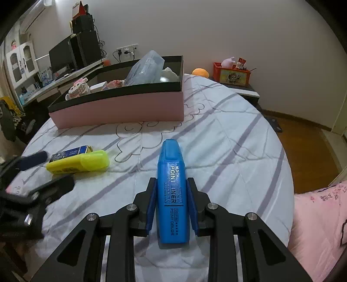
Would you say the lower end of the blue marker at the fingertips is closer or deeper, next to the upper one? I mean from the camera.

Closer.

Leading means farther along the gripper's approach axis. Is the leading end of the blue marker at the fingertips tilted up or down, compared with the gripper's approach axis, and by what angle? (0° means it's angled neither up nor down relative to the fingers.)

39° up.

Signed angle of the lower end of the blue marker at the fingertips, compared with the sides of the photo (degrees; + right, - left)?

3

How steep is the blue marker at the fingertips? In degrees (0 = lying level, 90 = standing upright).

6°.

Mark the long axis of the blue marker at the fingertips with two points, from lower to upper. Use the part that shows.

[174, 243] and [169, 139]

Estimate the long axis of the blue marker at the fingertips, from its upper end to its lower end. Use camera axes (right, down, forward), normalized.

(0.05, 0.77, -0.64)

